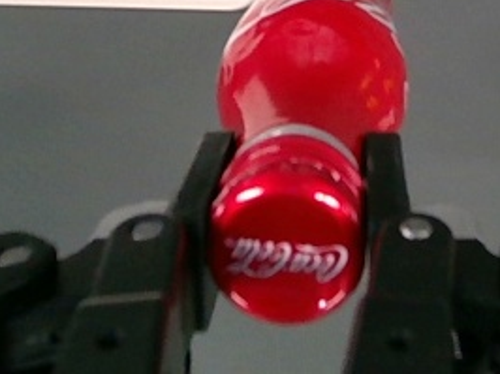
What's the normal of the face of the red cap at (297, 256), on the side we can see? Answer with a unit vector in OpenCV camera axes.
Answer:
[-0.14, 0.41, -0.90]
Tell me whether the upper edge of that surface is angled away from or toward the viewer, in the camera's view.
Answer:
toward
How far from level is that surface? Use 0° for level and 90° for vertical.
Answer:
2 degrees
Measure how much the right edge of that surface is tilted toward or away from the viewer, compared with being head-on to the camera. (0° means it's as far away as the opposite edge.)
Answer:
toward by 5 degrees
